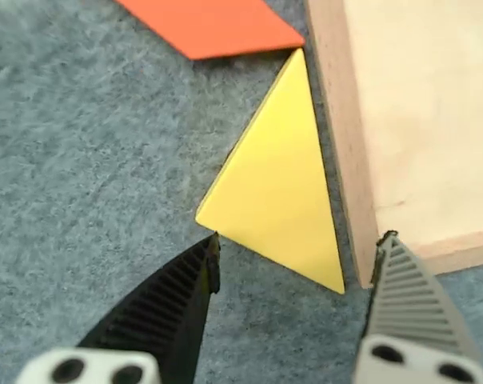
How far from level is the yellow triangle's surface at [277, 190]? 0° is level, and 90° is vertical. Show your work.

Normal (right, down, forward): (0.03, 0.43, -0.90)
Up: (-0.02, 0.44, -0.90)
Result: 3 degrees

